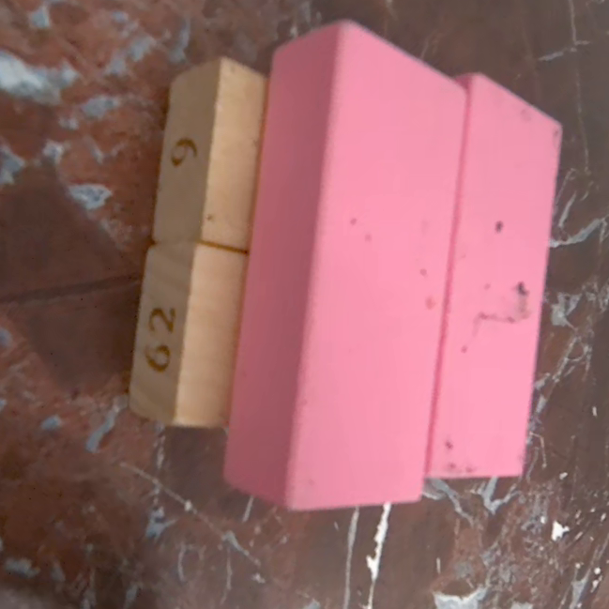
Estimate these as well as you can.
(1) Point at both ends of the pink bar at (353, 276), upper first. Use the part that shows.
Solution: (369, 22) and (338, 514)
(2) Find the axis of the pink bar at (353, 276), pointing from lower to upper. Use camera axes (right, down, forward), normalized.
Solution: [0.06, -1.00, 0.03]
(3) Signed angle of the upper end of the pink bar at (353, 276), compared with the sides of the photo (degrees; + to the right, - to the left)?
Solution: 4
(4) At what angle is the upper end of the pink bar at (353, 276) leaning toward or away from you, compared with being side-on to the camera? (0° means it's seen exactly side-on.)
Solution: Away from me by 5°.
